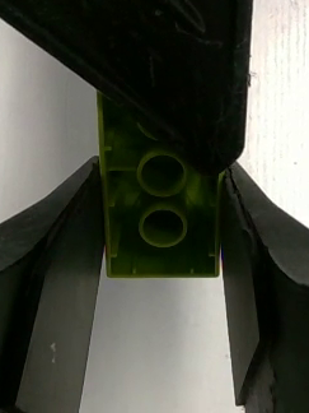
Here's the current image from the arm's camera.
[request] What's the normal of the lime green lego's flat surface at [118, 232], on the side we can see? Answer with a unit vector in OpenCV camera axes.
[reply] x=0.02, y=0.45, z=-0.89
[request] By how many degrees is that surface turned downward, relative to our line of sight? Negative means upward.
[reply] 29
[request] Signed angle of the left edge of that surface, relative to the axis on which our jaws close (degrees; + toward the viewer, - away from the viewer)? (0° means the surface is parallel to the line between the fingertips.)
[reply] 5
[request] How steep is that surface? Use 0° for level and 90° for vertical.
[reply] 21°
